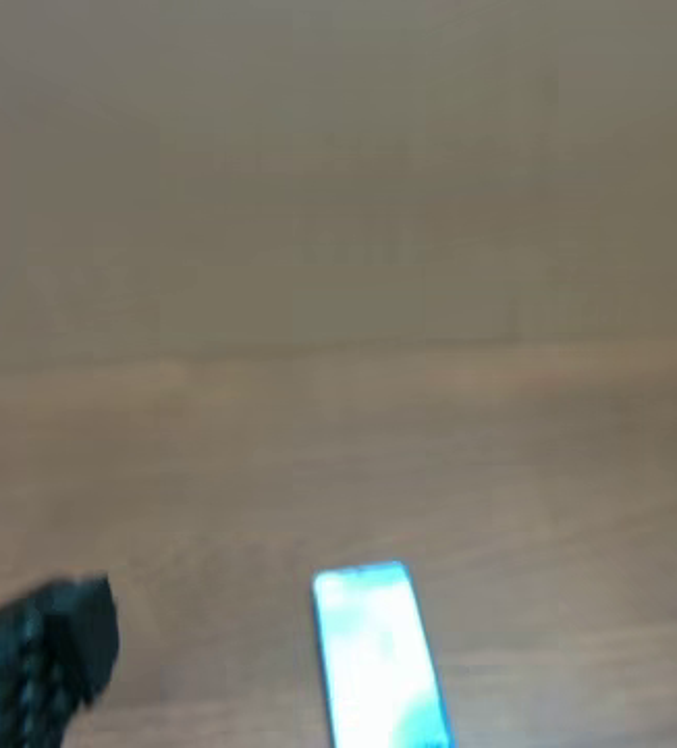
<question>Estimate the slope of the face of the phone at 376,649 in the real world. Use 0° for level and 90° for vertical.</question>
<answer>1°.</answer>
